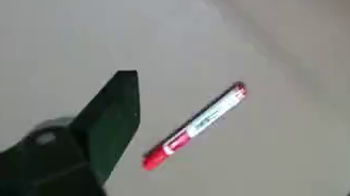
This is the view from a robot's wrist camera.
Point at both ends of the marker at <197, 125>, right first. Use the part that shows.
<245, 86> and <143, 167>
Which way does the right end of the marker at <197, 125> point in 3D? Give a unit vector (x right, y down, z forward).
[0.76, -0.57, -0.32]
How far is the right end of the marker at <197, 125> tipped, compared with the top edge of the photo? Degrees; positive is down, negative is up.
-38
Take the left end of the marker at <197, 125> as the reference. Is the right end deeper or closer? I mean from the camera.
Closer
